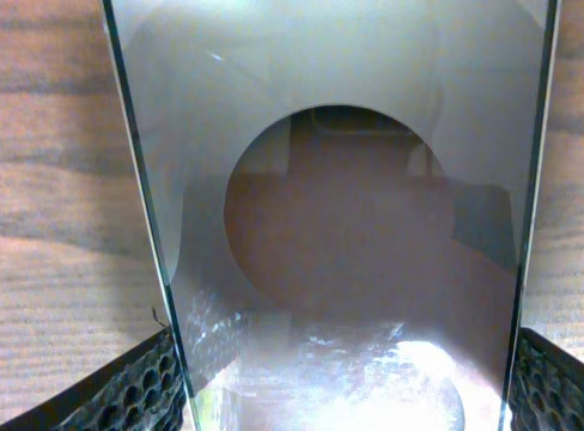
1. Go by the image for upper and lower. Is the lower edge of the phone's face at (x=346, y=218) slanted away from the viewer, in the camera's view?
yes
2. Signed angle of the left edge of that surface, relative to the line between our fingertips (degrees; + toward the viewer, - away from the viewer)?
1
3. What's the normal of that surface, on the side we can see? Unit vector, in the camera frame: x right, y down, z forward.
[-0.11, 0.30, -0.95]
